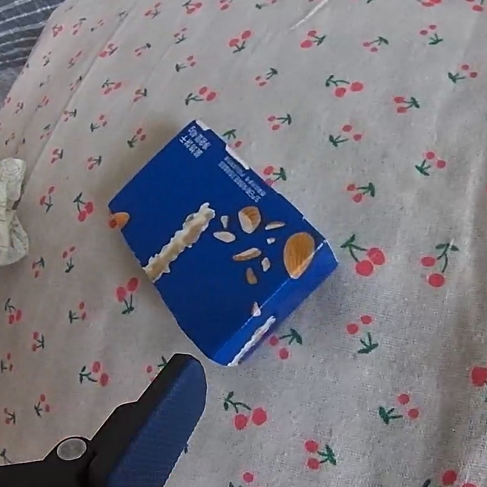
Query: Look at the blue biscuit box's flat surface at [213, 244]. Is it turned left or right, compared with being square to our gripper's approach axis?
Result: left
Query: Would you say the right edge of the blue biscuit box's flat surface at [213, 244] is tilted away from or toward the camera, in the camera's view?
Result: toward the camera
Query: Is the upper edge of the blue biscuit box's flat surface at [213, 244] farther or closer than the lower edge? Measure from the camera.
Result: farther
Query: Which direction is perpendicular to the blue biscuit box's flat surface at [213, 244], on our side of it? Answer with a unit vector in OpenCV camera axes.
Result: x=-0.40, y=-0.36, z=-0.84
